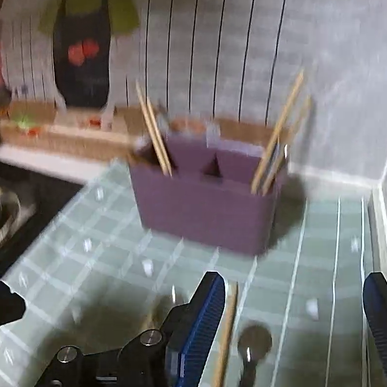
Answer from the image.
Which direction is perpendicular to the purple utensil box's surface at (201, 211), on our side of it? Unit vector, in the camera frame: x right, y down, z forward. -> x=-0.42, y=0.57, z=-0.71
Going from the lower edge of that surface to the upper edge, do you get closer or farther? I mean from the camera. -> Closer
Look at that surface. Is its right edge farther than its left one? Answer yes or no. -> No
